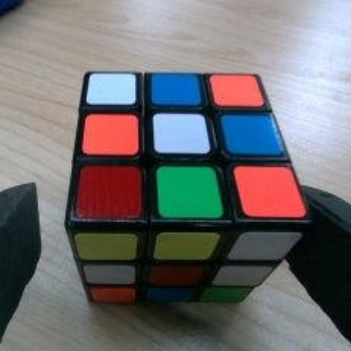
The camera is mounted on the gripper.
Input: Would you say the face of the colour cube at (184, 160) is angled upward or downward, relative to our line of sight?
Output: Up.
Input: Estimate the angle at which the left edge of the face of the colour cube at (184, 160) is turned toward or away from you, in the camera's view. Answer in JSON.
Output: {"direction": "toward", "degrees": 11}
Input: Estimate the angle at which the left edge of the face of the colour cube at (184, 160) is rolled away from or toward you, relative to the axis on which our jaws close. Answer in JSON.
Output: {"direction": "toward", "degrees": 1}
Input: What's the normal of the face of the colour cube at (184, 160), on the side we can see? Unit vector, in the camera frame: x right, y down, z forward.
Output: [0.13, -0.58, -0.81]
